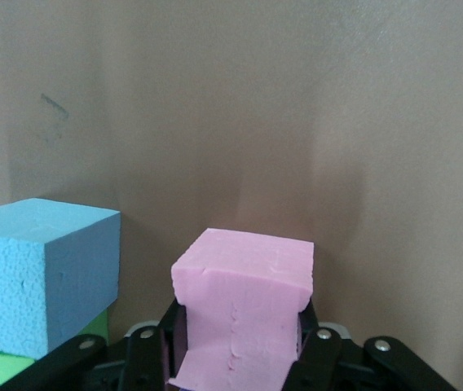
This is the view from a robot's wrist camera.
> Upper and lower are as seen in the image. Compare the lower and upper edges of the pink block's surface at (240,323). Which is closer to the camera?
the upper edge
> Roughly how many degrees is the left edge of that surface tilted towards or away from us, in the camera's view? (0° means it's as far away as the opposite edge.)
away from us by 12°
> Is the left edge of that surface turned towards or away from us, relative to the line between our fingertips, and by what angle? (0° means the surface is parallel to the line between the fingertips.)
away from us by 7°
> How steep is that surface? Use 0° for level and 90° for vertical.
2°
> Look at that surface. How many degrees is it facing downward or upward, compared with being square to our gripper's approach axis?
downward by 8°
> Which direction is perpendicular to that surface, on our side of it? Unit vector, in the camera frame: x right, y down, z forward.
x=-0.21, y=0.22, z=-0.95
